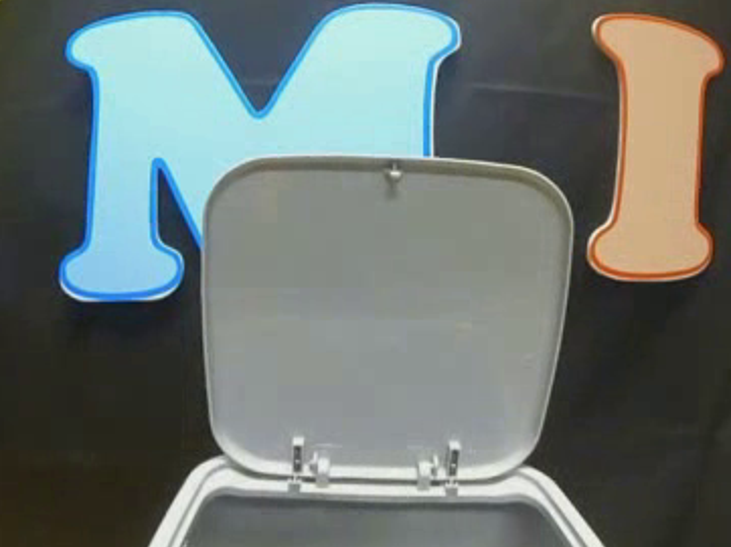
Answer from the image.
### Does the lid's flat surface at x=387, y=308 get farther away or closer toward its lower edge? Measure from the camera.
farther away

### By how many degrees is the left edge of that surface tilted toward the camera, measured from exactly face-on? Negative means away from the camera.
3

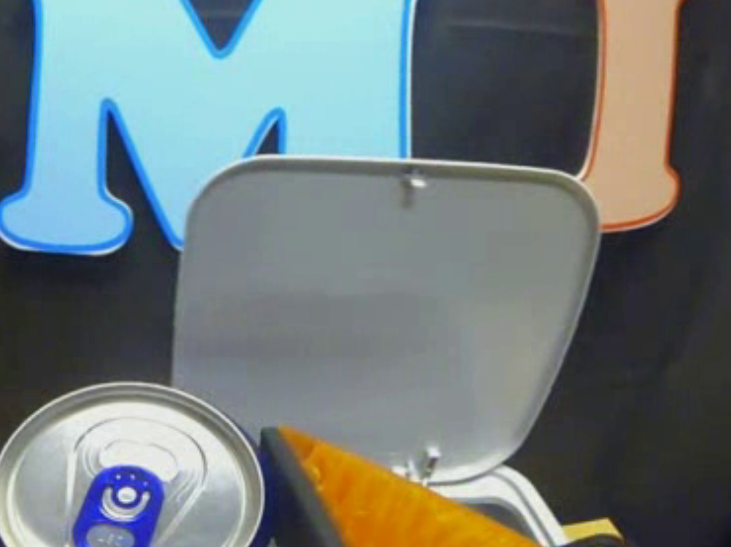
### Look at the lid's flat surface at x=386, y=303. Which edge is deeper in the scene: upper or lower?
the lower edge

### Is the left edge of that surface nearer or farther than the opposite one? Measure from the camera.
nearer

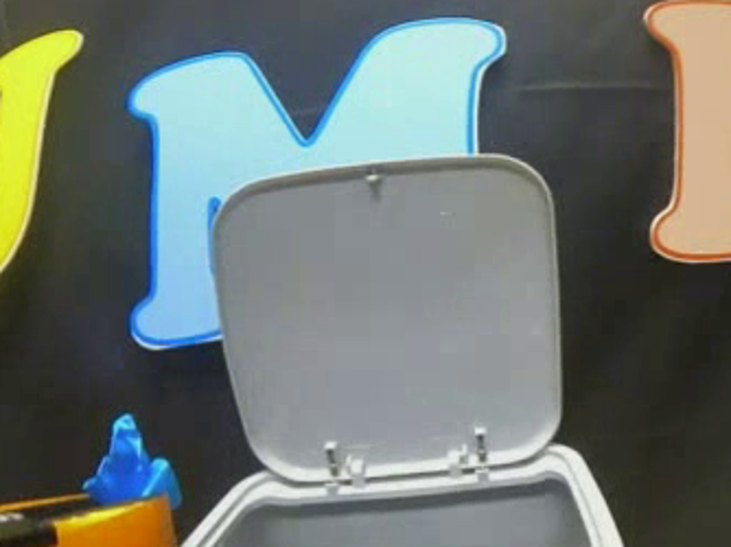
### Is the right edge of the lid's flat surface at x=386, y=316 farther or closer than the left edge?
closer

